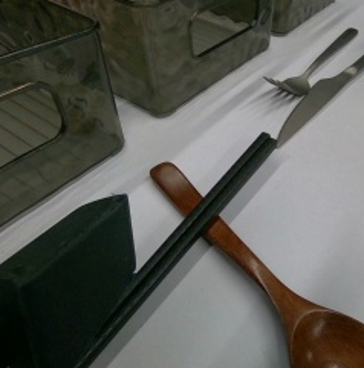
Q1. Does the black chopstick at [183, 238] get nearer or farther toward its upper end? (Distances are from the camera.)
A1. Farther.

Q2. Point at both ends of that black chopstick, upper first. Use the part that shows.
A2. [270, 136] and [76, 365]

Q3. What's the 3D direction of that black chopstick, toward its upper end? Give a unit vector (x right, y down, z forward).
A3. (0.62, -0.65, 0.44)

